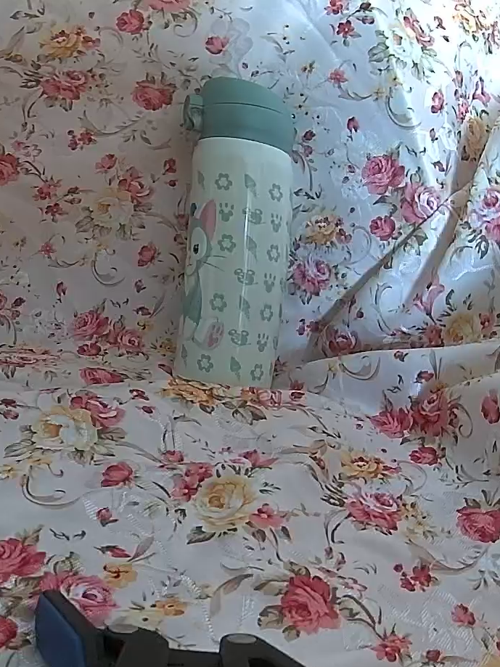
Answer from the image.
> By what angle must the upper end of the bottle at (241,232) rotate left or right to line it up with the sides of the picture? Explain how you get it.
Ends: upper (242,78); lower (223,387)
Result: Turn it left by 3 degrees.
